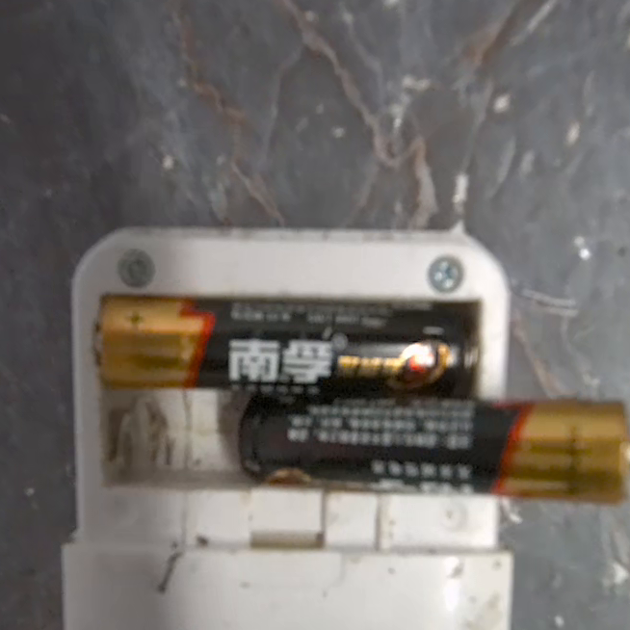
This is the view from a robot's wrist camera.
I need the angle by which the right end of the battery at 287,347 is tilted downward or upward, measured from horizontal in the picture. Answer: Down by 1°.
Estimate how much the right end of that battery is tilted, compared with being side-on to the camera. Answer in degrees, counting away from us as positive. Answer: 2
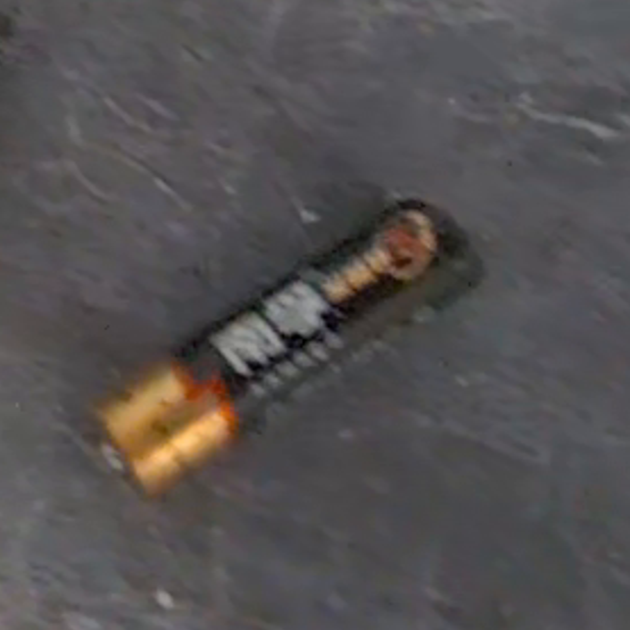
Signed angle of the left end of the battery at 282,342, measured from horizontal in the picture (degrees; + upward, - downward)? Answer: -33
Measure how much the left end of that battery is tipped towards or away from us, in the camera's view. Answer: Towards by 12°.
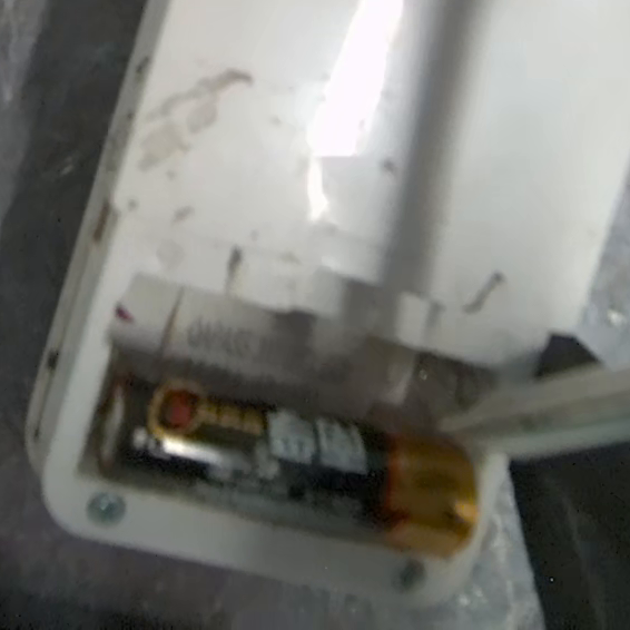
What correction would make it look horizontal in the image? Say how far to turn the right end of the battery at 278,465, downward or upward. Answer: Turn it up by 15°.
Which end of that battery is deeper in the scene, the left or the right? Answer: Right.
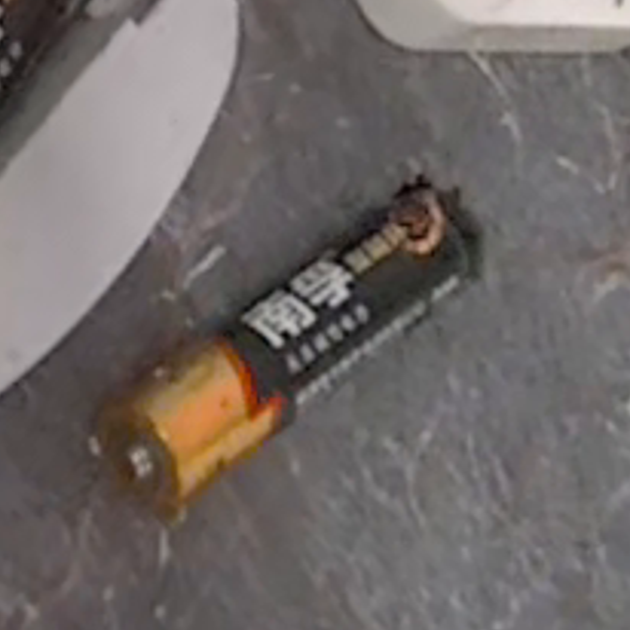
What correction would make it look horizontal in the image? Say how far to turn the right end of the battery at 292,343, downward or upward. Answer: Turn it down by 37°.
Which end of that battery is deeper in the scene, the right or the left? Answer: Right.
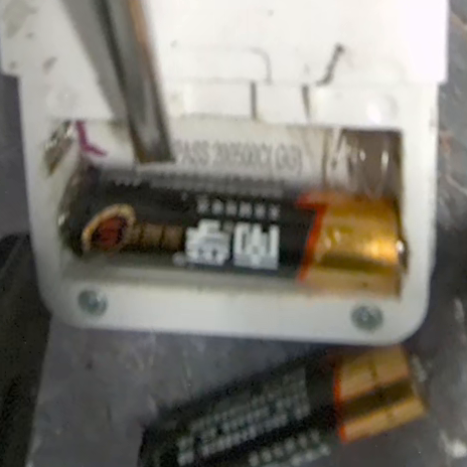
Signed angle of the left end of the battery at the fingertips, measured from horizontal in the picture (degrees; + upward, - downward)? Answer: 8
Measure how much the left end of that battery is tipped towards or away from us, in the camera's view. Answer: Away by 5°.
